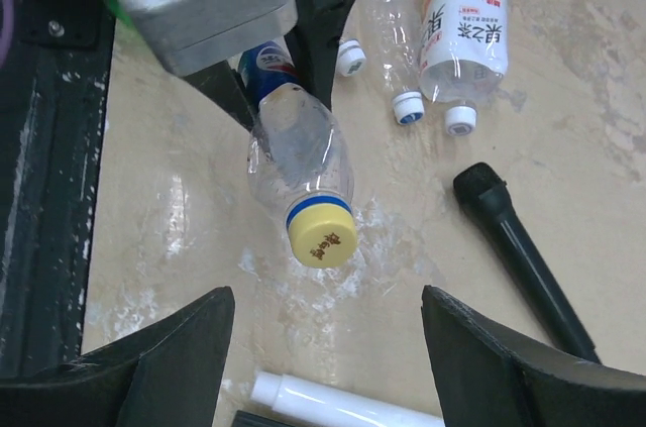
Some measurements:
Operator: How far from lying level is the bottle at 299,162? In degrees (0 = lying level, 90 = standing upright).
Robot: 18 deg
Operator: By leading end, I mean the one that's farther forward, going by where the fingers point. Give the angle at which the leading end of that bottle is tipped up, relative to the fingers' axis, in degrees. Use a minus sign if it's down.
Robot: 11
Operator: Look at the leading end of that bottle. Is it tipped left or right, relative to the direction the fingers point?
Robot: left
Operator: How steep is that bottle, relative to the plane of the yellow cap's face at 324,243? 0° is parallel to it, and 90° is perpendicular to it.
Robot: 70 deg
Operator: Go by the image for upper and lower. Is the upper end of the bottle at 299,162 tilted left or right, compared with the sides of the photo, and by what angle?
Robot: 17 deg left
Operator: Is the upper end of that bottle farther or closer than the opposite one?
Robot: farther
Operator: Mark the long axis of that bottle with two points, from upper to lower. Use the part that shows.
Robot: 262,43 and 332,267
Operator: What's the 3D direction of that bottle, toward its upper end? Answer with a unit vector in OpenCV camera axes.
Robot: [-0.26, -0.80, 0.55]
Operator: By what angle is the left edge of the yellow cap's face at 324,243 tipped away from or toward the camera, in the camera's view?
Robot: 12 deg toward the camera
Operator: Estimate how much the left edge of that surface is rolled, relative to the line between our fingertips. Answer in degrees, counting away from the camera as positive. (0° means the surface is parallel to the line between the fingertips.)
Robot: -10
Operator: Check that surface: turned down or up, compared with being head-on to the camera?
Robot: down
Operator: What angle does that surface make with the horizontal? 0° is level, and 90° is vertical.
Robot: 54 deg
